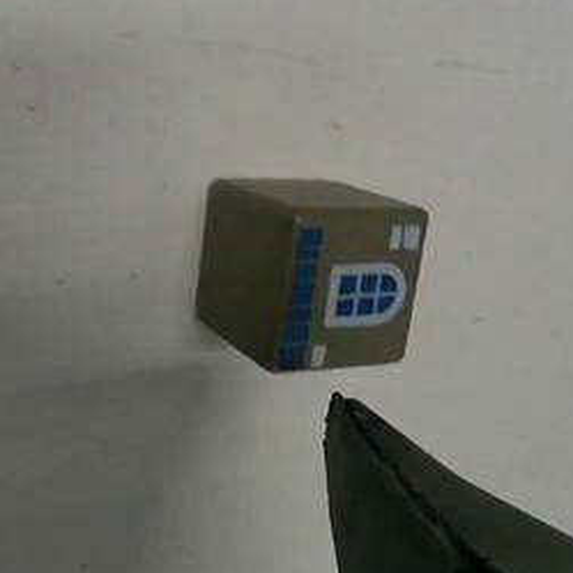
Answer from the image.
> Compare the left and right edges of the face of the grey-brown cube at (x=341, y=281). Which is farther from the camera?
Right
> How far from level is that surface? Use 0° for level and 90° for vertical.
1 deg
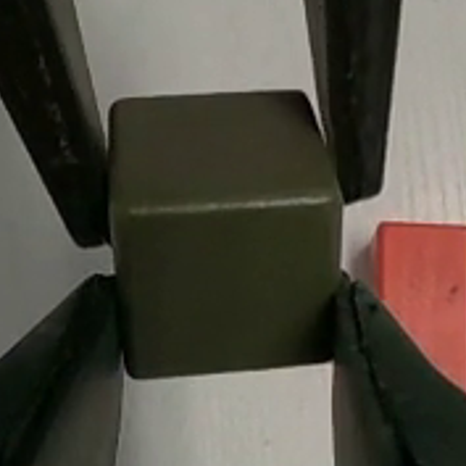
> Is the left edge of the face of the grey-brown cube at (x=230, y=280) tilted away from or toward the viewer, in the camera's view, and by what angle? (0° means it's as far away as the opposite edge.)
7 deg toward
